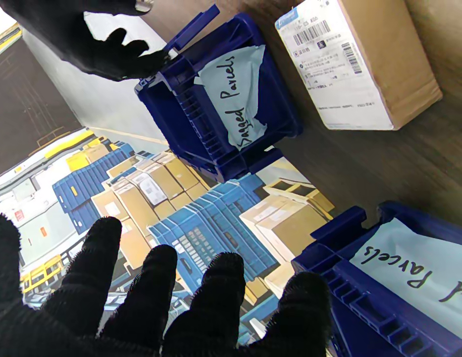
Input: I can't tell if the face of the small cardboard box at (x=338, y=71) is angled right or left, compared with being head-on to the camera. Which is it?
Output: Left.
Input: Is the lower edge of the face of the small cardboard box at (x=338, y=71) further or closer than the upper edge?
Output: Further.
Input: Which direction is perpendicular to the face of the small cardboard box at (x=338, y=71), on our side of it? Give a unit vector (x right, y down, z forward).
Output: [-0.79, 0.55, -0.27]
